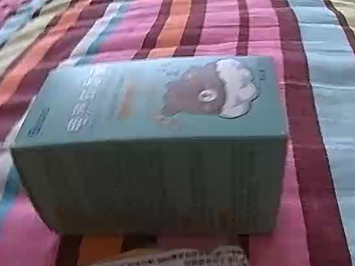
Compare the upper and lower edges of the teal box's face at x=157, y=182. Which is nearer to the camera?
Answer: The upper edge.
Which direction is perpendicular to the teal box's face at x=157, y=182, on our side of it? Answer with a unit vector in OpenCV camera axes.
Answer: x=-0.06, y=0.61, z=-0.79
